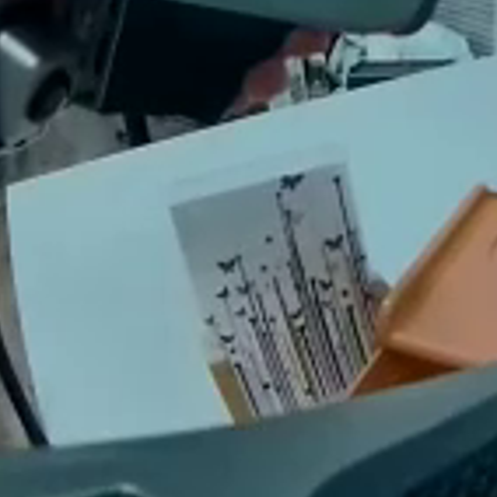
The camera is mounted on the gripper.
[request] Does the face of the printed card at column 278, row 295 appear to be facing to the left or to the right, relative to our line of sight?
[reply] to the right
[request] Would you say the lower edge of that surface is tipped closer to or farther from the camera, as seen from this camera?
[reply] farther from the camera
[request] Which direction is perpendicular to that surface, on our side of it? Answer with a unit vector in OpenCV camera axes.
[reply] x=0.18, y=0.30, z=-0.94
